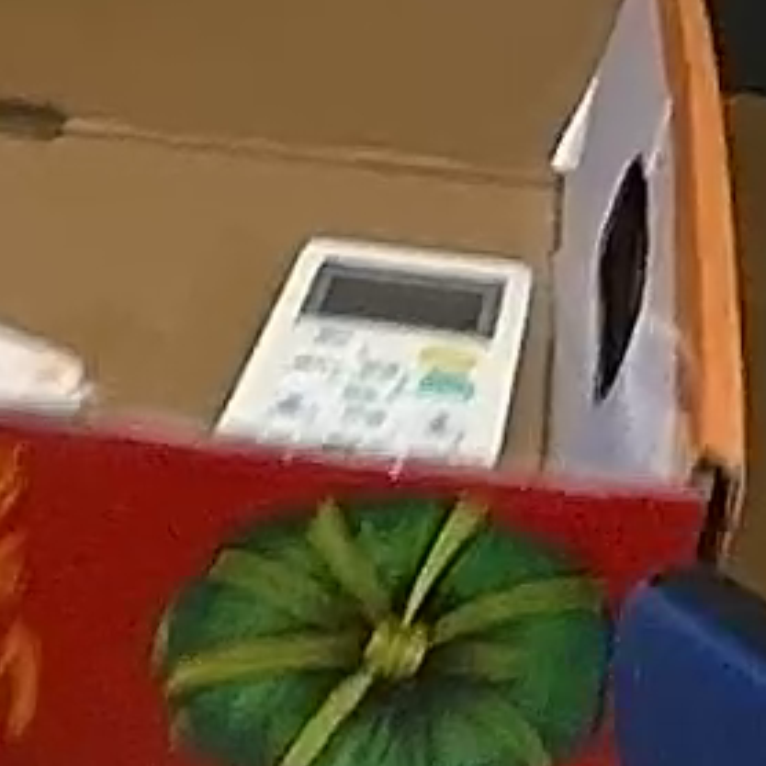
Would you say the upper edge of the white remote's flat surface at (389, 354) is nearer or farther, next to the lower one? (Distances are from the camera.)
Farther.
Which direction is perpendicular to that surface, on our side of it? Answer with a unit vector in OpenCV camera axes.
[0.09, -0.91, -0.41]
